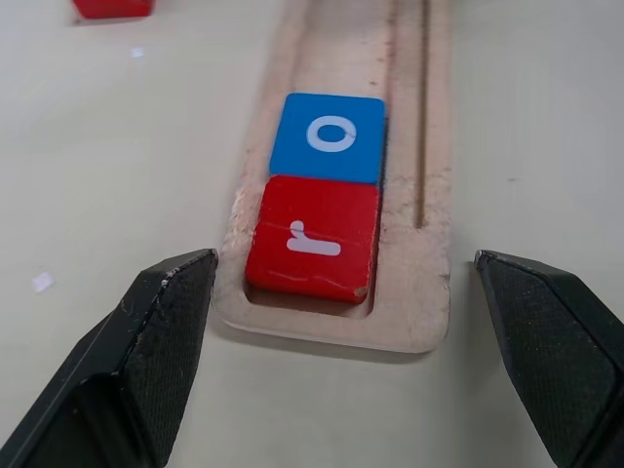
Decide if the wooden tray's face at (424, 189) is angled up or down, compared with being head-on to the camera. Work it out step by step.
Normal (right, down, forward): x=-0.08, y=-0.43, z=-0.90
Result: up
